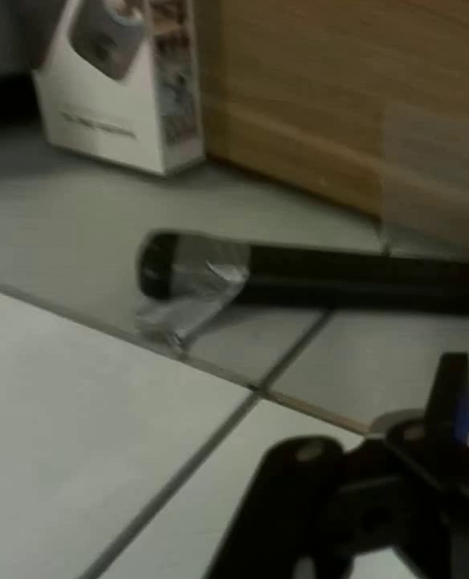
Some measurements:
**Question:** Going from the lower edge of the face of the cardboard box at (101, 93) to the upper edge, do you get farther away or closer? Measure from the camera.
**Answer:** closer

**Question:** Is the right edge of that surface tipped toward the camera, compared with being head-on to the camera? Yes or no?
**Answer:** yes

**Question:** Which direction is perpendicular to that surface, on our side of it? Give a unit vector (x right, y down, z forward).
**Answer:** x=-0.50, y=0.49, z=-0.71

